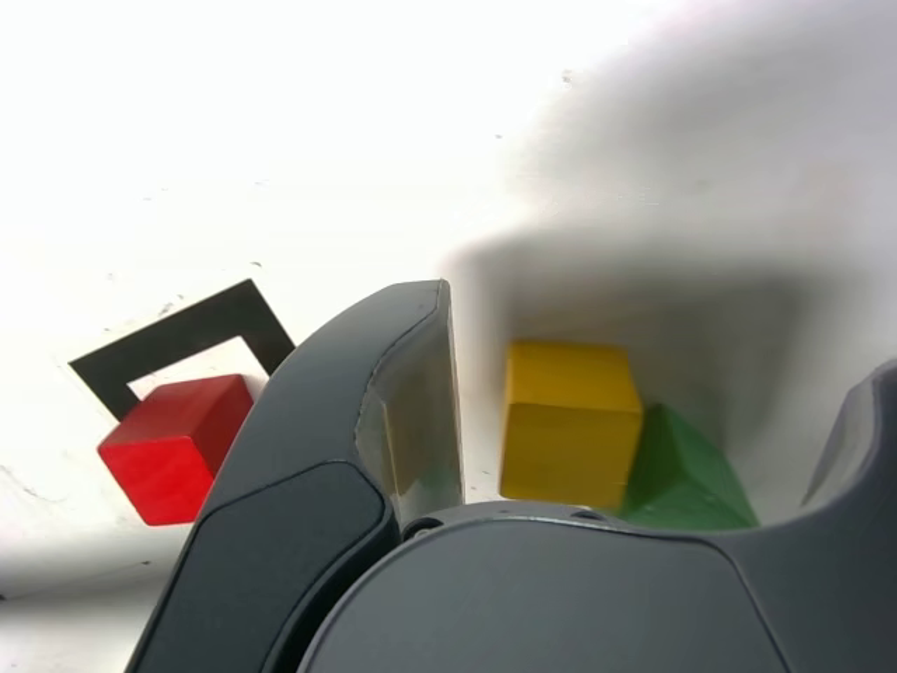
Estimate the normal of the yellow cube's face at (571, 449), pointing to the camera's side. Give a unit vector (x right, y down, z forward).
[-0.10, 0.36, -0.93]
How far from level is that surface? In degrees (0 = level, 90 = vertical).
7°
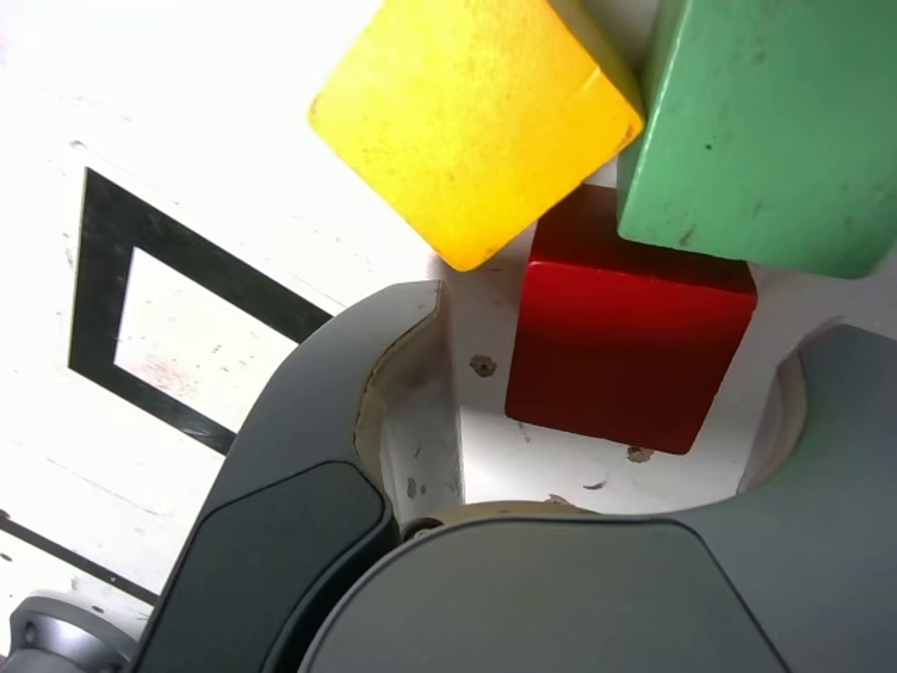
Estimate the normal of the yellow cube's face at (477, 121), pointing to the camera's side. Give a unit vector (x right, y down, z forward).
[-0.23, 0.54, -0.81]
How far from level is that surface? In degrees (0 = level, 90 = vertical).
2°
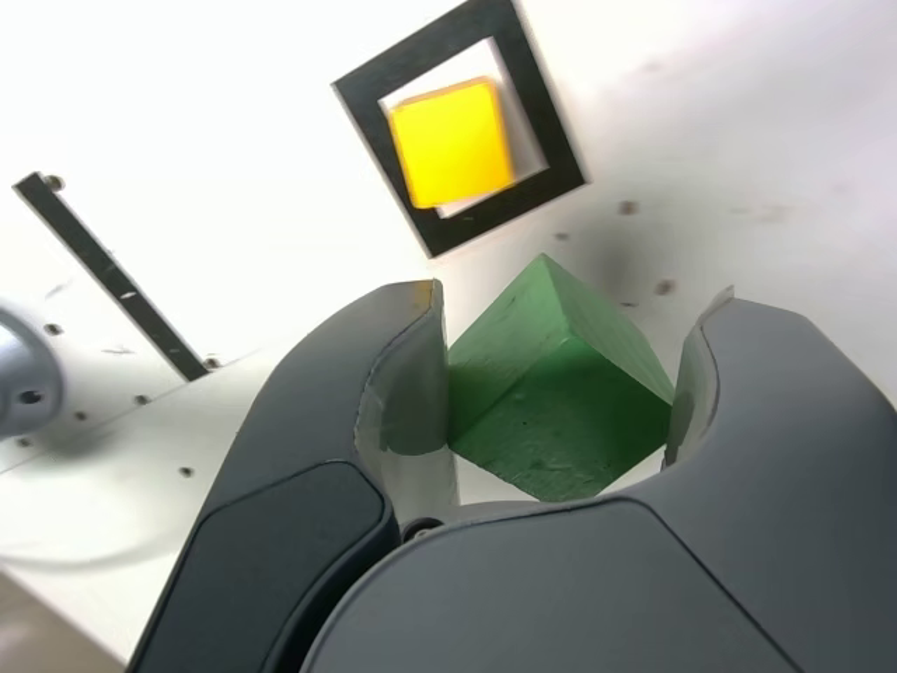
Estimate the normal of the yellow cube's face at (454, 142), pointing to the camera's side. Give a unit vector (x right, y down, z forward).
[-0.06, 0.47, -0.88]
